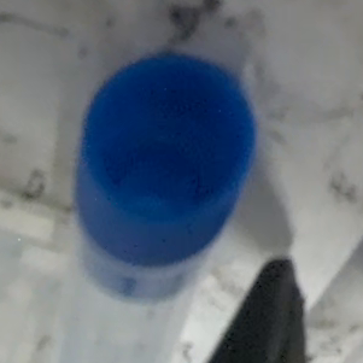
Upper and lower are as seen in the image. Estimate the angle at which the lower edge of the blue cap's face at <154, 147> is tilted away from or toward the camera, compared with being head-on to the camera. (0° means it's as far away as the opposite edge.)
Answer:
10° toward the camera
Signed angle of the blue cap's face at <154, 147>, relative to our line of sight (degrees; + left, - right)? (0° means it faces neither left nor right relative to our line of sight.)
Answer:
-1
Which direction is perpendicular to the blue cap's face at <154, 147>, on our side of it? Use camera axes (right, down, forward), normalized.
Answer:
(0.04, -0.14, -0.99)
